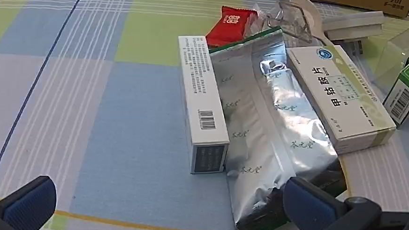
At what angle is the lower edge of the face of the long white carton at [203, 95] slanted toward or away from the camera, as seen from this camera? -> 44° toward the camera.
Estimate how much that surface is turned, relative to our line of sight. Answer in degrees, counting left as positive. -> -7
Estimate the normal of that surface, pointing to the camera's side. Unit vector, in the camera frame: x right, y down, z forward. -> (0.09, -0.66, -0.75)
